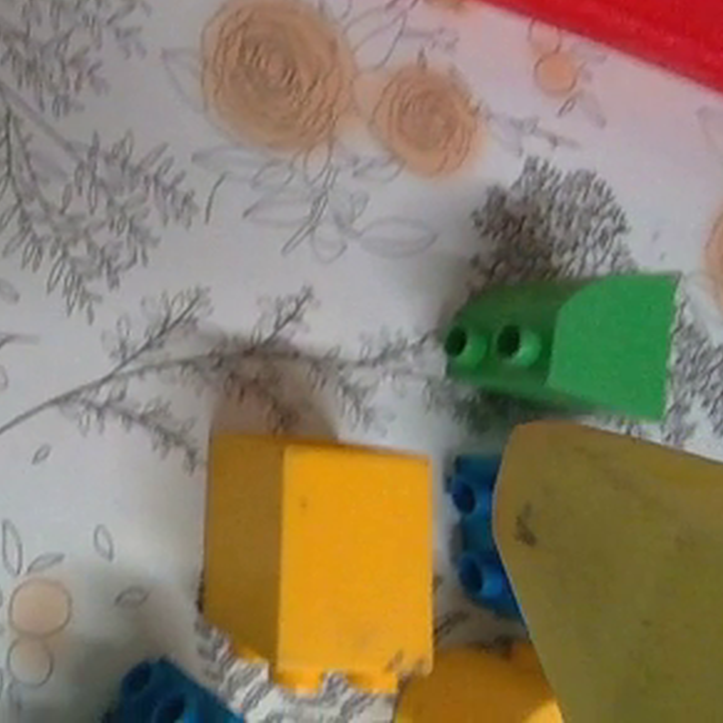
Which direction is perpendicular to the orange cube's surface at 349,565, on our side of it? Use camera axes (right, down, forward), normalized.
(0.53, 0.00, -0.85)
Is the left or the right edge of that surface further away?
the right edge
